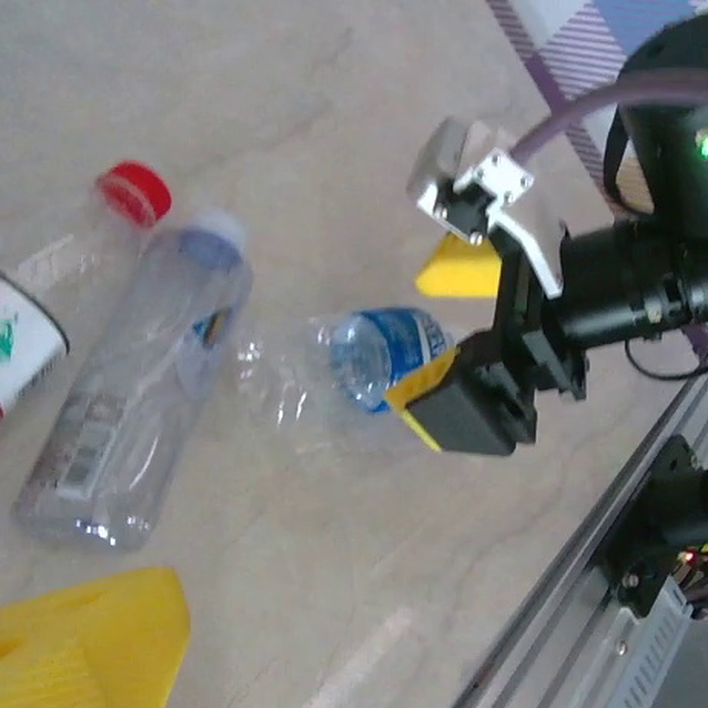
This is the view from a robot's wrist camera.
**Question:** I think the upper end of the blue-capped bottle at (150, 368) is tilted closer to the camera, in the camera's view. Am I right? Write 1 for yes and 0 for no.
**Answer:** 0

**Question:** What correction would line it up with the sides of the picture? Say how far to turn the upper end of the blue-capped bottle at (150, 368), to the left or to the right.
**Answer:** turn it 25° left

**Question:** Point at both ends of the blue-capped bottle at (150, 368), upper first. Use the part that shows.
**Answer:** (222, 212) and (72, 542)

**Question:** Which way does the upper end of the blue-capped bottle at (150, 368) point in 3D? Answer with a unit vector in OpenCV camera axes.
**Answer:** x=0.16, y=-0.78, z=0.61

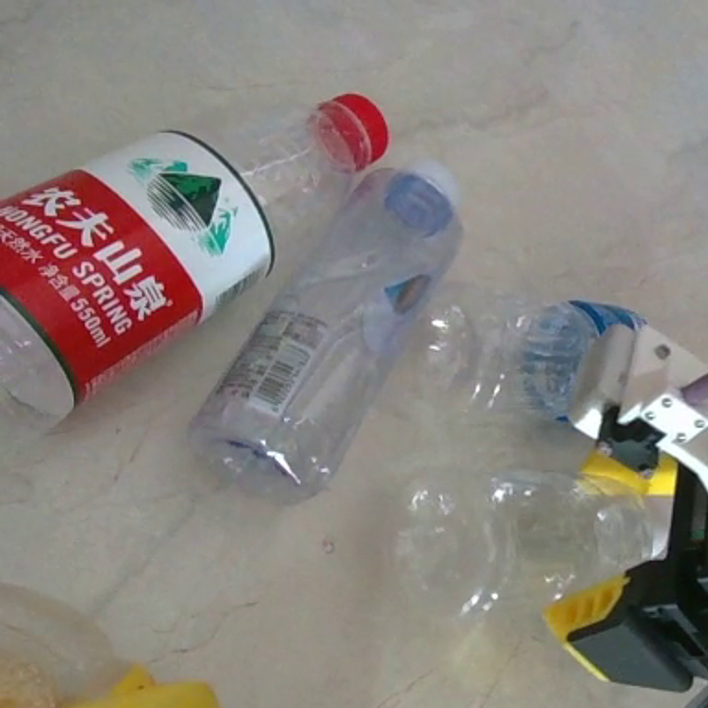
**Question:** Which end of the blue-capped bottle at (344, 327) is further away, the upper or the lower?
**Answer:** upper

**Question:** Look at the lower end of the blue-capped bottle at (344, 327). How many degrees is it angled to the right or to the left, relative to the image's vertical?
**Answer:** 31° left

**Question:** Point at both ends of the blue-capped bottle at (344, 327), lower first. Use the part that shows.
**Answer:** (248, 490) and (440, 166)

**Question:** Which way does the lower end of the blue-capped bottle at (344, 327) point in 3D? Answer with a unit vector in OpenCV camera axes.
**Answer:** x=-0.38, y=0.69, z=-0.61

